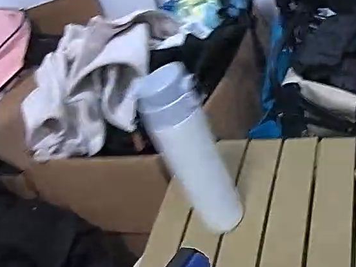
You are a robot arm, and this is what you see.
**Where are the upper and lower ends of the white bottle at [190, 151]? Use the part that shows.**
[156, 69] and [230, 230]

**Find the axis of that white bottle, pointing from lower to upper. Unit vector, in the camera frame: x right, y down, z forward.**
(-0.36, -0.74, -0.57)

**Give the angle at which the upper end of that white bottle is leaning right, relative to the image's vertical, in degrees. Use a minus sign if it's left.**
-25

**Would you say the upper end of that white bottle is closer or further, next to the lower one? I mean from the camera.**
Closer

